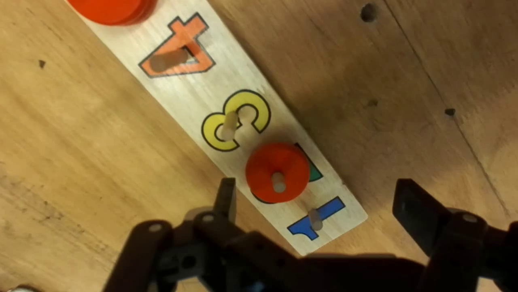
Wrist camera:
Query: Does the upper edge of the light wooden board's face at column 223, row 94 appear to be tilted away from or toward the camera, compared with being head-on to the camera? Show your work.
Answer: Normal (right, down, forward): [0.00, 0.38, -0.92]
Result: toward the camera
